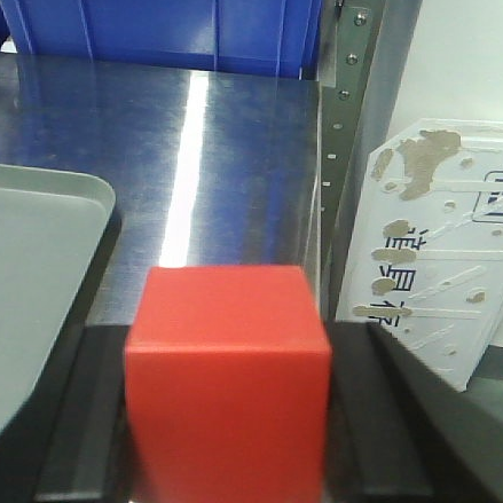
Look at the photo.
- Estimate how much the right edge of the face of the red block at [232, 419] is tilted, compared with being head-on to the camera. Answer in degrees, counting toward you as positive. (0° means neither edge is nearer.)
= -2
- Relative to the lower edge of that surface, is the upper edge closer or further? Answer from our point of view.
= closer
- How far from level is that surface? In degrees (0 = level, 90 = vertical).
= 73 deg
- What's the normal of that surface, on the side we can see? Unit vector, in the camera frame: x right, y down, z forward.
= (0.06, 0.47, -0.88)
